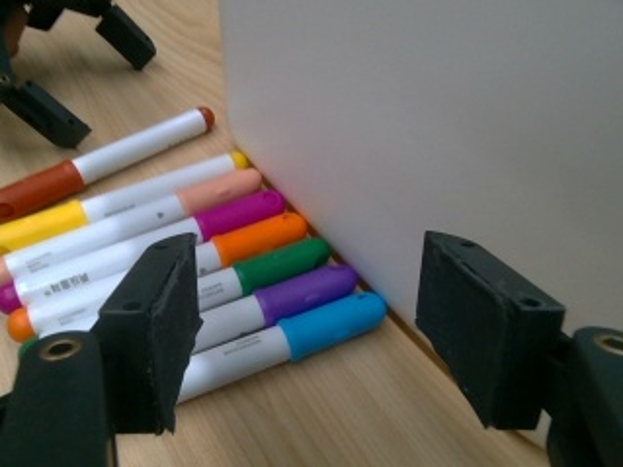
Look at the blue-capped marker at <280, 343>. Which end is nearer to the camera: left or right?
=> Left
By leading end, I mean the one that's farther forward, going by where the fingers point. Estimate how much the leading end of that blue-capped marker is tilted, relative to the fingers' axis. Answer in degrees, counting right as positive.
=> 69
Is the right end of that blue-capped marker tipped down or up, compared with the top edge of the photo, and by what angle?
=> Up by 21°
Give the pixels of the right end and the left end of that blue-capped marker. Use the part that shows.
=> <385, 304> and <173, 383>
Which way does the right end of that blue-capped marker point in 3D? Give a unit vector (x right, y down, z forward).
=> x=0.89, y=-0.27, z=0.37
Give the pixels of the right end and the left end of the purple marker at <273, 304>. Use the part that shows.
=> <355, 272> and <188, 337>
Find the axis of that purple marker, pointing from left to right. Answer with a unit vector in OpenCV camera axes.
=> x=0.88, y=-0.31, z=0.36
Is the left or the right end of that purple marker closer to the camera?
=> Left
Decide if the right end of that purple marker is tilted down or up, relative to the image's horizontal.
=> Up
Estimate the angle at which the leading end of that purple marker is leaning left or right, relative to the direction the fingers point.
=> Right by 69°
